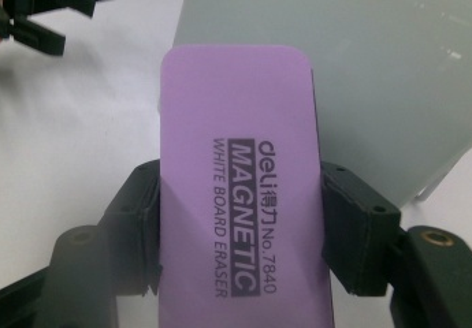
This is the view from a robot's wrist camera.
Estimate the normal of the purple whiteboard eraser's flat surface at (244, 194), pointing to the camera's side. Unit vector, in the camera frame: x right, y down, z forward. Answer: [0.06, -0.12, -0.99]
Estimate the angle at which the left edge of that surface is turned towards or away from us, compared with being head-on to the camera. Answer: towards us by 5°
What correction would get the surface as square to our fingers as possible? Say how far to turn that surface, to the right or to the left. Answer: turn it to the right by 2°
